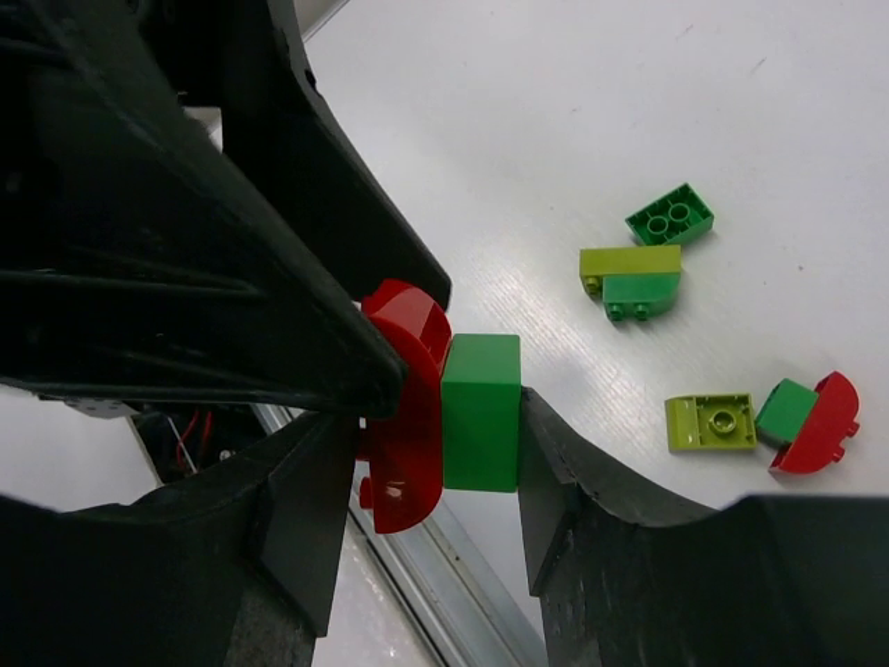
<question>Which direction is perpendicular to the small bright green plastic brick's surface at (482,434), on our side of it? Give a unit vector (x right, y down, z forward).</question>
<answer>x=-0.08, y=0.35, z=-0.93</answer>
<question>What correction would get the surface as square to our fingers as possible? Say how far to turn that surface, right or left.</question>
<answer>Turn it 3° right.</answer>
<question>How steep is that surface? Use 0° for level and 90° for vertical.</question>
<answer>40°.</answer>
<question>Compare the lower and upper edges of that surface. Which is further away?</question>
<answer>Lower.</answer>
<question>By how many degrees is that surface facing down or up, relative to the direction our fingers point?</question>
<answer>30° up.</answer>
